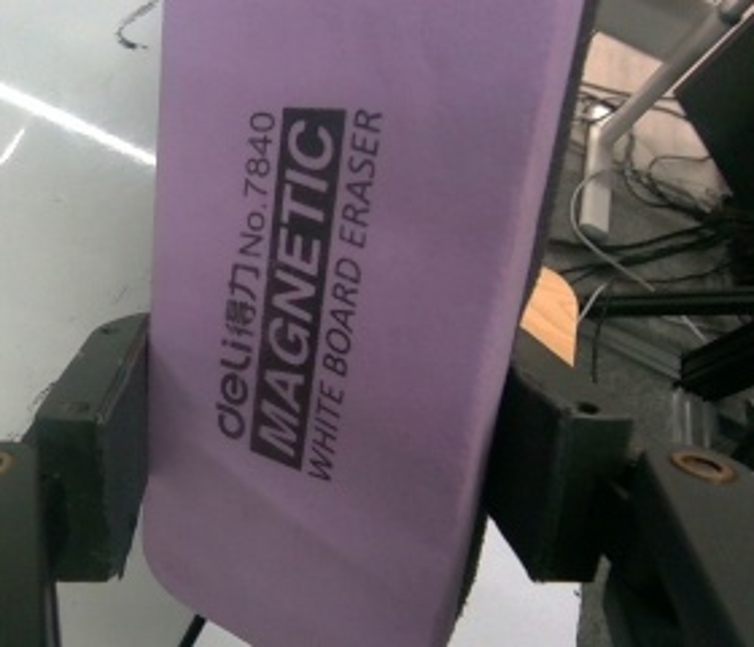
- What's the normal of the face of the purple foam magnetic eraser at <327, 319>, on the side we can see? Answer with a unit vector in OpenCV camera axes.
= x=-0.24, y=0.20, z=-0.95
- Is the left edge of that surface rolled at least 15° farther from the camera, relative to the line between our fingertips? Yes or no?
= Yes.
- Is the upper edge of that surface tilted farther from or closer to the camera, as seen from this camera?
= Closer.
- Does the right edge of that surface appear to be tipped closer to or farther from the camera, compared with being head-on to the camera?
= Closer.
